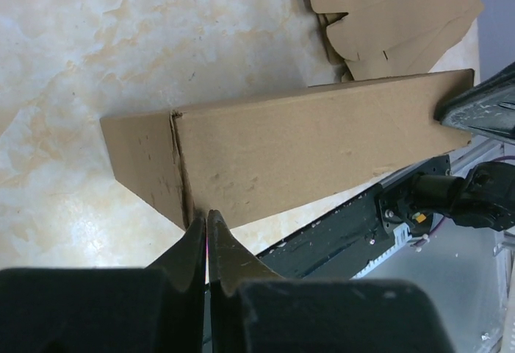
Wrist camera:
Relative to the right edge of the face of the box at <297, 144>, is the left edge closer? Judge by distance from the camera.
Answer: Yes
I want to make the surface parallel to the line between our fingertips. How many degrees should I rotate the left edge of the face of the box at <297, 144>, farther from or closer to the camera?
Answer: Turn it 26° farther from the camera
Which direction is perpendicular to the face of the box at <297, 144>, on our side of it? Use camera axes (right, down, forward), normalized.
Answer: [0.58, 0.07, -0.81]
